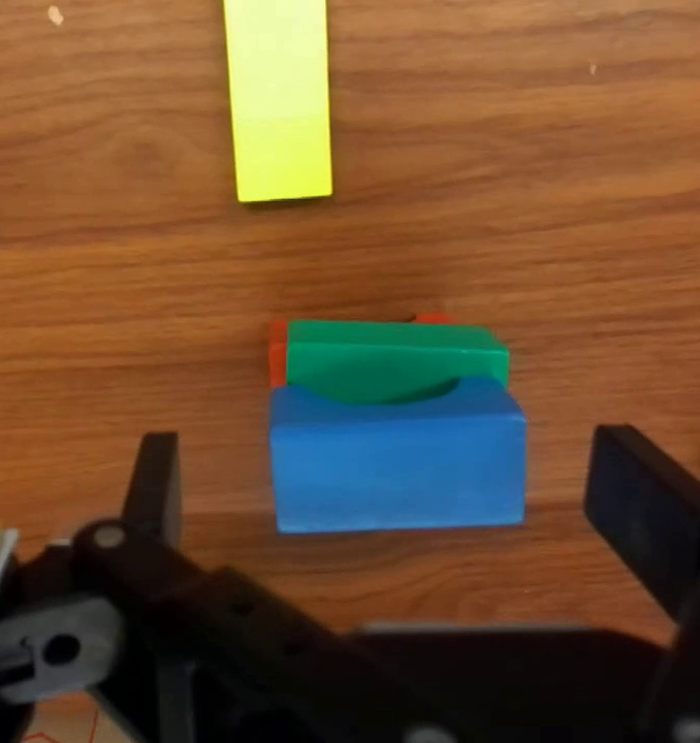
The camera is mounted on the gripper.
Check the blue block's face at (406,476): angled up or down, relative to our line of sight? down
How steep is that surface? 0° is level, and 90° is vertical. 4 degrees
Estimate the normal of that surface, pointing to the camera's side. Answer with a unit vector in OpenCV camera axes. [0.02, 0.30, -0.95]
